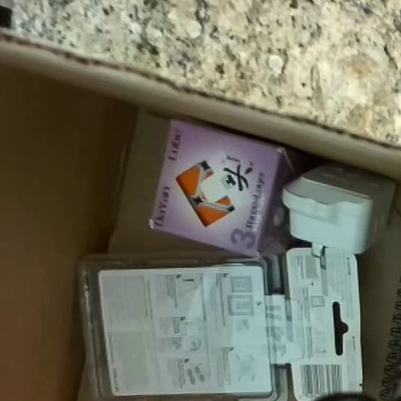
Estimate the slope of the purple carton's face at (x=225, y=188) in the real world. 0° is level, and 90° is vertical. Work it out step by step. Normal (right, down, forward): x=-0.49, y=-0.01, z=-0.87
Up: x=-0.50, y=-0.03, z=-0.87
Result: 1°
